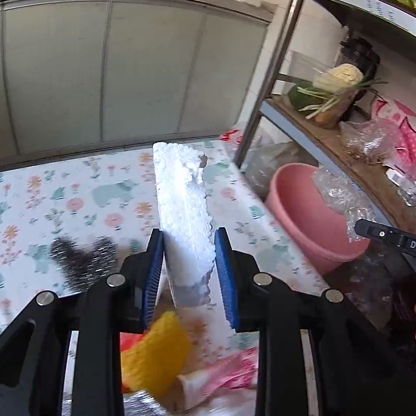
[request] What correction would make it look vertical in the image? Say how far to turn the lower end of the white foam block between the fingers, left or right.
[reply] turn it 7° left
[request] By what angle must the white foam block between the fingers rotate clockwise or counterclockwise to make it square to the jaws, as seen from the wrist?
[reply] turn it 9° clockwise
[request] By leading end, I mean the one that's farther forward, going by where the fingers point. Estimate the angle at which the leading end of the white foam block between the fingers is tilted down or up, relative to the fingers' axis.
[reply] 50° up
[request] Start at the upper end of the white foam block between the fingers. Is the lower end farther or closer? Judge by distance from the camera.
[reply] closer
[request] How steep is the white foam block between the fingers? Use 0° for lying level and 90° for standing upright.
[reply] 20°
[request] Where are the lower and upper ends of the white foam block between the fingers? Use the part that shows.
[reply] (x=195, y=306) and (x=176, y=141)
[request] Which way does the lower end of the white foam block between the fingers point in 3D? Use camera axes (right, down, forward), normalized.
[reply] [0.14, 0.95, -0.28]
